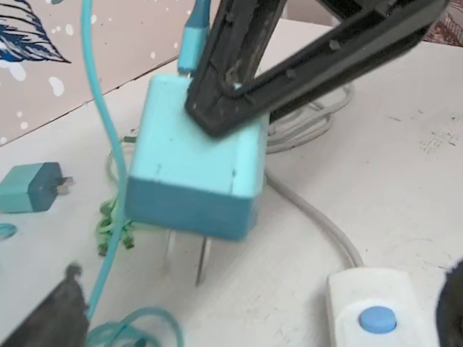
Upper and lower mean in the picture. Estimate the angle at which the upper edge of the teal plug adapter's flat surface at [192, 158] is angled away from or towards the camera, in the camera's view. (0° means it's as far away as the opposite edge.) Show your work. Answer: Normal (right, down, forward): x=-0.16, y=-0.02, z=-0.99
Result: away by 3°
